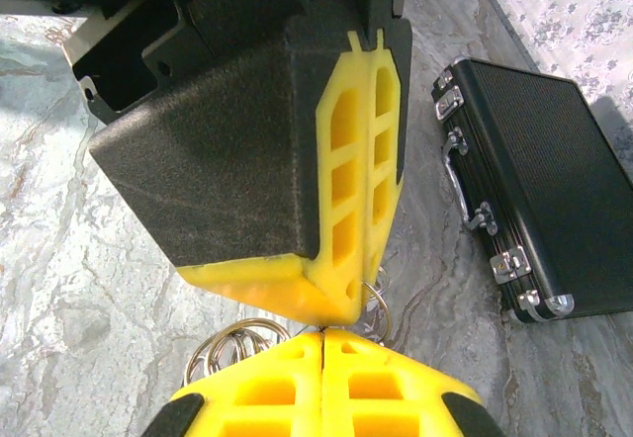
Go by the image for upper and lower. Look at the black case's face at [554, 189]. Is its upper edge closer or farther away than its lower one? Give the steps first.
Normal (right, down, forward): [0.33, -0.41, -0.85]
Result: farther away
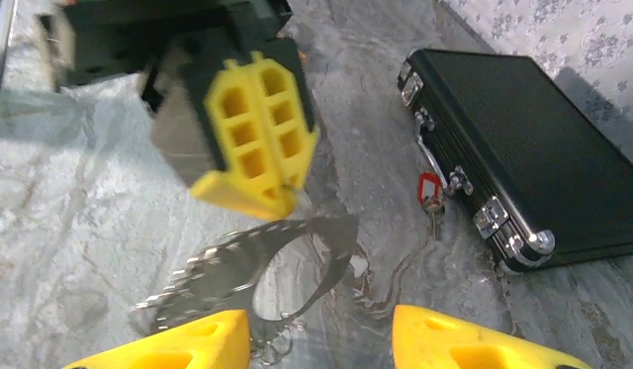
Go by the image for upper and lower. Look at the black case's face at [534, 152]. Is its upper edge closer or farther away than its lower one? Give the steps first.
Normal (right, down, forward): [0.21, -0.61, -0.76]
Result: farther away
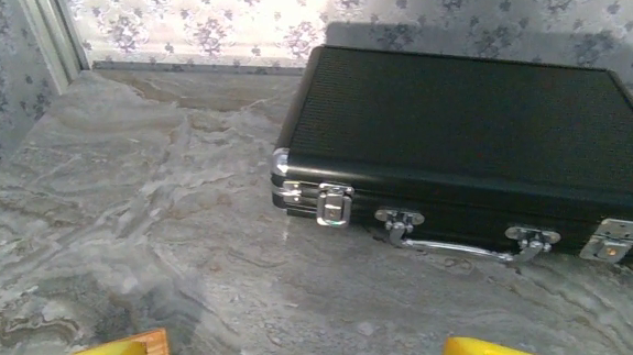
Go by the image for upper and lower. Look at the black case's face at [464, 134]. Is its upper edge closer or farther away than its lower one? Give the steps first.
Normal (right, down, forward): [0.04, -0.74, -0.67]
Result: farther away
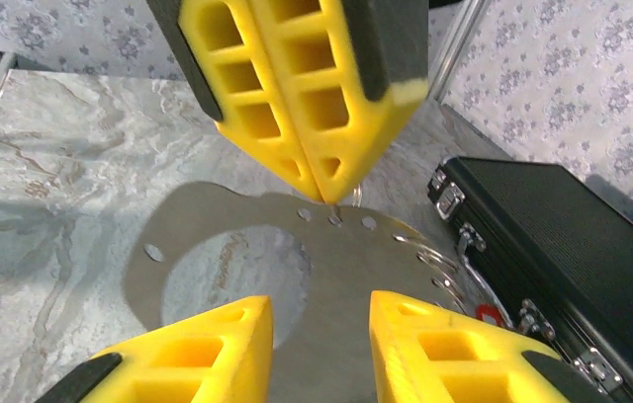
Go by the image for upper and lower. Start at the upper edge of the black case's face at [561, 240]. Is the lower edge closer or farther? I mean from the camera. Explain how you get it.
Normal (right, down, forward): [0.26, -0.74, -0.62]
Result: closer
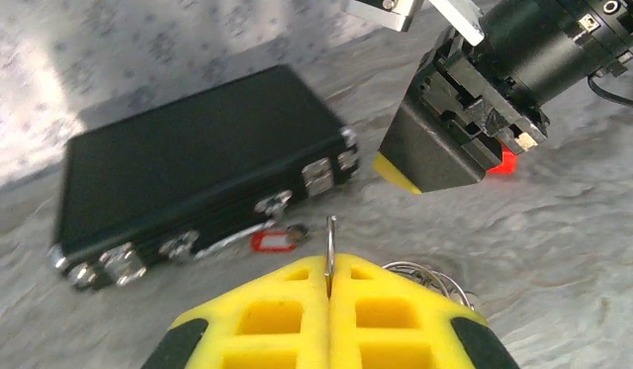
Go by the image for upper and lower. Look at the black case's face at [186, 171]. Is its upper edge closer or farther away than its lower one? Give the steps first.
Normal (right, down, forward): [-0.14, -0.69, -0.71]
Result: farther away
